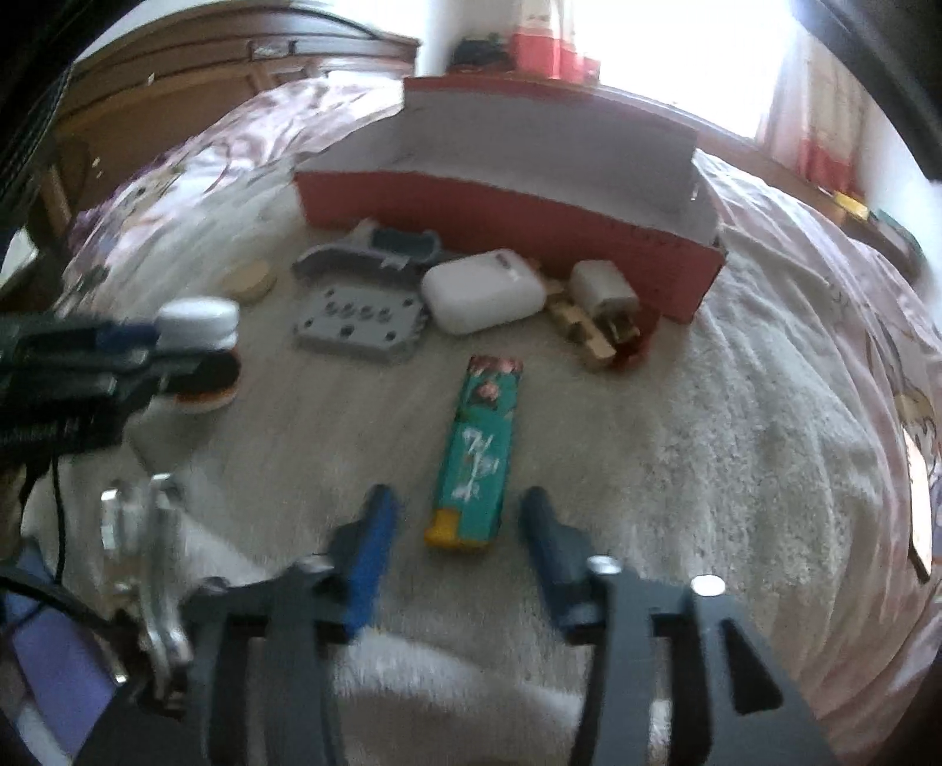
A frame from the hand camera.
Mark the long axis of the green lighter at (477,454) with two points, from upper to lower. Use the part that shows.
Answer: (496,356) and (457,551)
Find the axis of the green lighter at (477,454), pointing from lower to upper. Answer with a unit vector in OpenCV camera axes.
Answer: x=0.18, y=-0.80, z=0.58
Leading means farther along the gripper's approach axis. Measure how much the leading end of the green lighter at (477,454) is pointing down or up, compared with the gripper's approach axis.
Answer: 43° up
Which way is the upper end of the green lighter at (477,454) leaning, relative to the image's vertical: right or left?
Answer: Right
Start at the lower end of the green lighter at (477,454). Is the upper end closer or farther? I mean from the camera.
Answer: Farther
